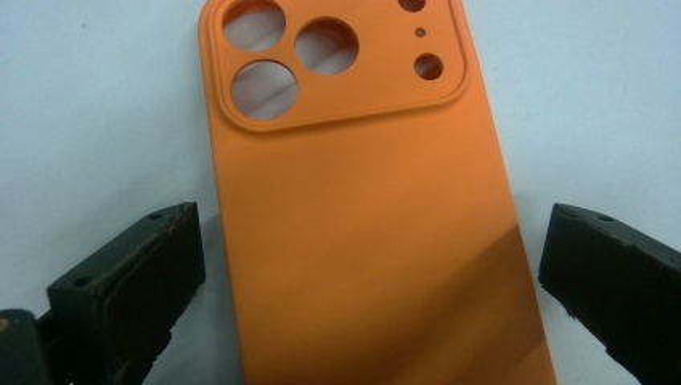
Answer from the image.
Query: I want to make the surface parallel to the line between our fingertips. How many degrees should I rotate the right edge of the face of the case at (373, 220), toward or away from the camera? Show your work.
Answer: Normal (right, down, forward): (0.05, -0.13, -0.99)
Line between the fingertips: (1.00, 0.00, 0.00)
Result: Turn it toward the camera by 3°.
